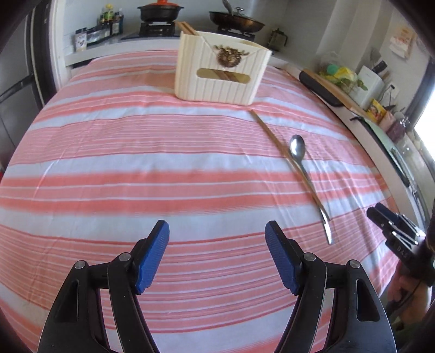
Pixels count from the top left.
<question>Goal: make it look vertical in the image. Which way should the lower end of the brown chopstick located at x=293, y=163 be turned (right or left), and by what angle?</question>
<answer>turn it left by 36°</answer>
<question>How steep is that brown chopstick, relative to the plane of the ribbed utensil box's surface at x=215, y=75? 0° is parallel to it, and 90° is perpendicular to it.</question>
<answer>75°</answer>
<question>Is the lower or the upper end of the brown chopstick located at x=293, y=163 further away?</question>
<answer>the upper end</answer>
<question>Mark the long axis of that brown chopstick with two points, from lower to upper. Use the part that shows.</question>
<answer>x=329, y=220 and x=250, y=110</answer>
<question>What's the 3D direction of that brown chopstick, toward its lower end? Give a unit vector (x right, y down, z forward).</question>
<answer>x=0.40, y=0.79, z=-0.46</answer>
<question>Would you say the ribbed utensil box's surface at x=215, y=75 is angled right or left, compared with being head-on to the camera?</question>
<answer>right</answer>
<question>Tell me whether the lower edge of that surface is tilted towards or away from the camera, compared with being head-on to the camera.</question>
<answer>away from the camera</answer>
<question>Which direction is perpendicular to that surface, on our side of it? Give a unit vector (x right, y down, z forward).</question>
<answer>x=0.16, y=0.81, z=-0.56</answer>
